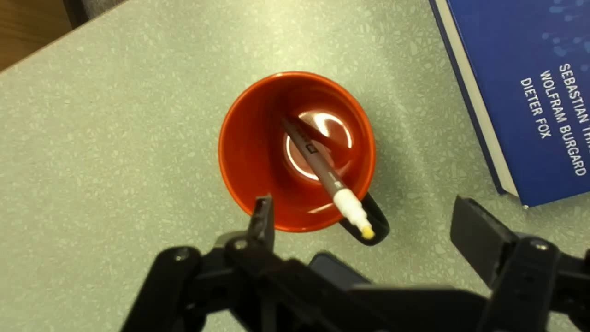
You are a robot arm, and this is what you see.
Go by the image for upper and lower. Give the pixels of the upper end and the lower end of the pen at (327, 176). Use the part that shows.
(283, 116) and (372, 237)
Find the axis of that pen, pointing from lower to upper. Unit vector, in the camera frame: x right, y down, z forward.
x=-0.32, y=-0.52, z=0.79
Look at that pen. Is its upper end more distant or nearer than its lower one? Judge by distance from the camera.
More distant
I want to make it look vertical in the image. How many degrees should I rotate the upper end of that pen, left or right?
Turn it right by 36 degrees
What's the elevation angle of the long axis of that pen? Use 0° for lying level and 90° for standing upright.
47 degrees
